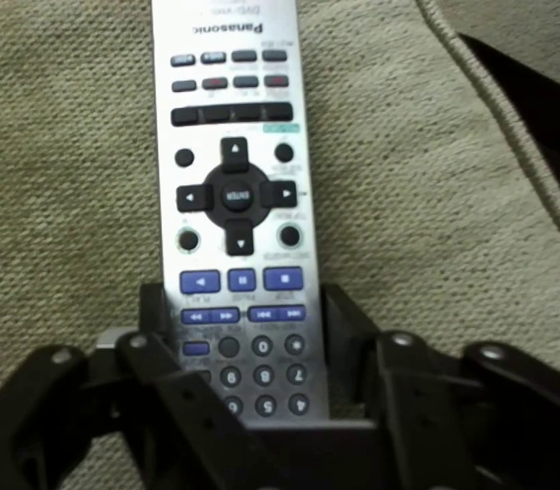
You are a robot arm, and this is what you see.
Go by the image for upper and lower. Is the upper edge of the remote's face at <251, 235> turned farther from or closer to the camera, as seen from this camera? farther from the camera
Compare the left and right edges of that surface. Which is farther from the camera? the right edge
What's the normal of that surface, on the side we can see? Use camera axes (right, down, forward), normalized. [0.22, -0.13, -0.97]
